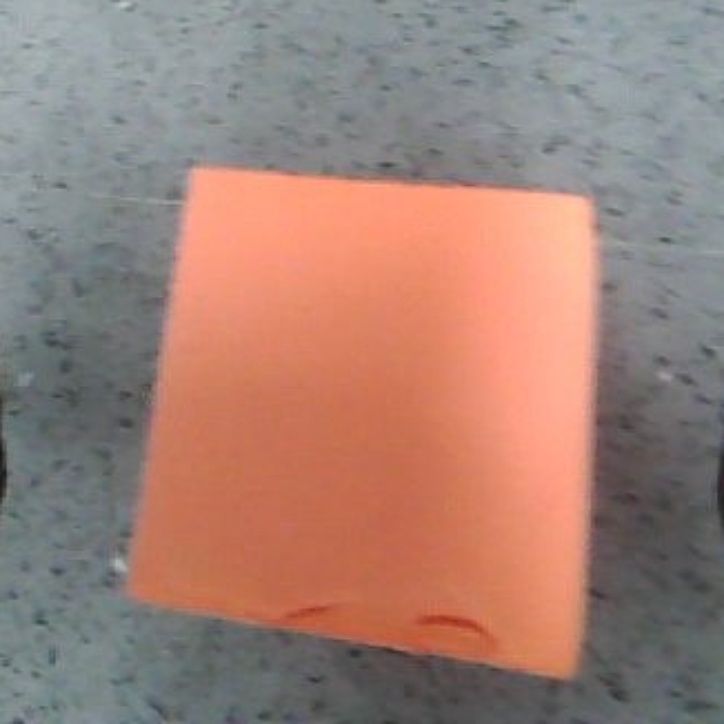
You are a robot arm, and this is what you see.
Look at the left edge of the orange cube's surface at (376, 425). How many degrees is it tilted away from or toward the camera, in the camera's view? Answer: away by 12 deg
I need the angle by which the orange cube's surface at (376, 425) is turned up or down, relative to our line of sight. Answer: up by 4 deg
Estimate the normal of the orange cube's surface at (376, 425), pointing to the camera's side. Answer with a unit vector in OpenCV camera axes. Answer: x=-0.22, y=-0.12, z=-0.97
